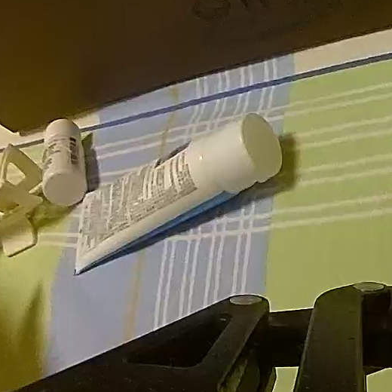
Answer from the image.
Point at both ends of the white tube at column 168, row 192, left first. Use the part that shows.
column 62, row 248 and column 278, row 138

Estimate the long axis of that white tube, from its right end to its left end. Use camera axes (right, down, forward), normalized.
(-0.68, 0.31, 0.67)

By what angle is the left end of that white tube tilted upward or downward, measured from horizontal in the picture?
27 deg down.

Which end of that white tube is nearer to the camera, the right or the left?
Right.

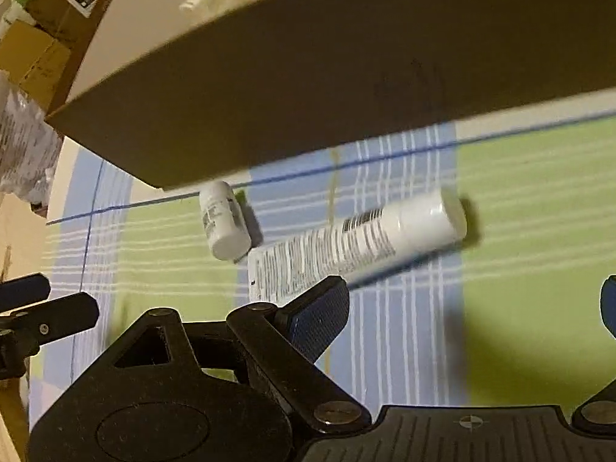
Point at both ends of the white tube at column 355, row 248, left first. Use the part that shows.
column 244, row 282 and column 465, row 212

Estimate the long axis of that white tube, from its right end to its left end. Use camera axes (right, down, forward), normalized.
(-0.73, 0.27, 0.63)

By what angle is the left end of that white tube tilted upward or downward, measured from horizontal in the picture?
18 deg down.

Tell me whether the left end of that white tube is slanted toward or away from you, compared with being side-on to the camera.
Away.

